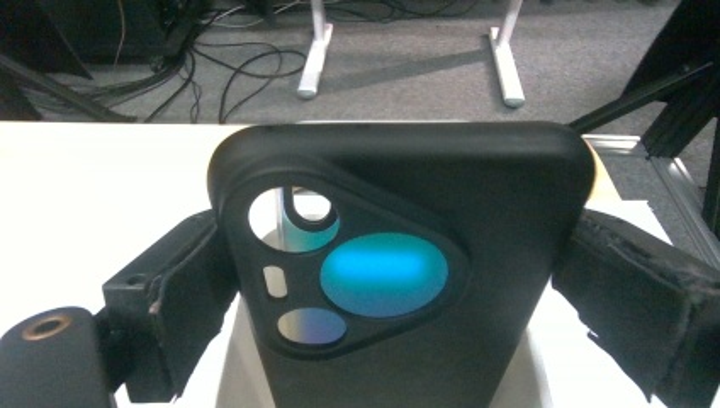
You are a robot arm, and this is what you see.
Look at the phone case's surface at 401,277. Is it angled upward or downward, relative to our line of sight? down
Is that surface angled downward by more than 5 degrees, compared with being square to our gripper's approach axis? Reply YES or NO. YES
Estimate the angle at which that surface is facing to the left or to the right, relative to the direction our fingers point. 0 degrees
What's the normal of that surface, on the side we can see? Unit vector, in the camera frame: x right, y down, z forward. [0.00, 0.52, -0.86]
